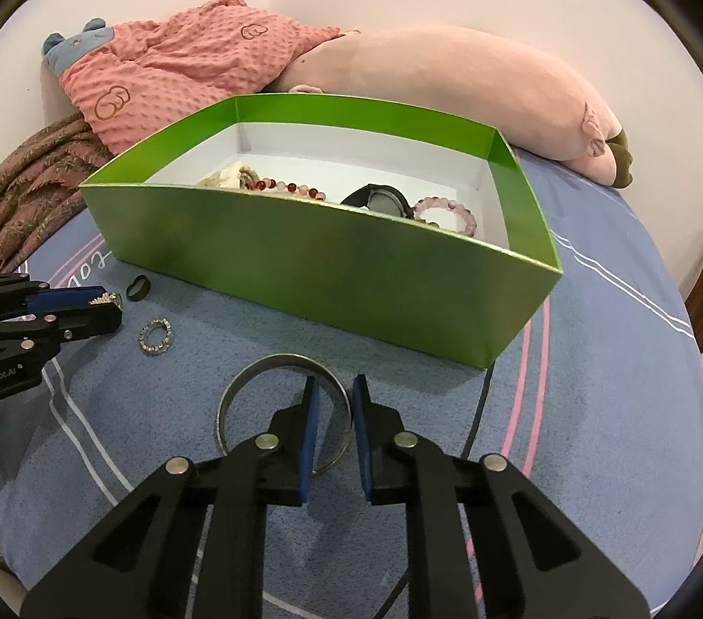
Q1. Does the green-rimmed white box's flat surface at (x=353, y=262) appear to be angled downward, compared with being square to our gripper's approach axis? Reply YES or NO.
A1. YES

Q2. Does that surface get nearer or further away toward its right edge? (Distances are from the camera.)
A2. nearer

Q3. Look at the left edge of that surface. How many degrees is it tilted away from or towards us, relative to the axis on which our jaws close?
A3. 19° away from us

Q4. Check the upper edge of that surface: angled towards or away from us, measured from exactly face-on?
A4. towards us

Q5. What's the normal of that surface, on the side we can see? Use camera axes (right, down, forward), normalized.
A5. [-0.29, 0.75, -0.60]

